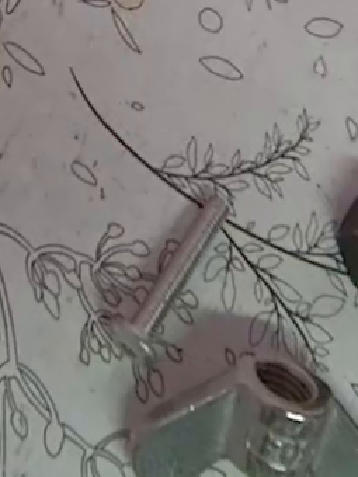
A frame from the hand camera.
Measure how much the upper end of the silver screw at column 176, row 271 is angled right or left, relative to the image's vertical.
Right by 31°
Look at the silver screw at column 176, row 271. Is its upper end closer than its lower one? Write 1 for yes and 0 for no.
0
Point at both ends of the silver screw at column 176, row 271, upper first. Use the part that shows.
column 222, row 195 and column 127, row 352
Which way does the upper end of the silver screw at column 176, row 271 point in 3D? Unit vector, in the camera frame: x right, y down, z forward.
[0.55, -0.76, 0.36]
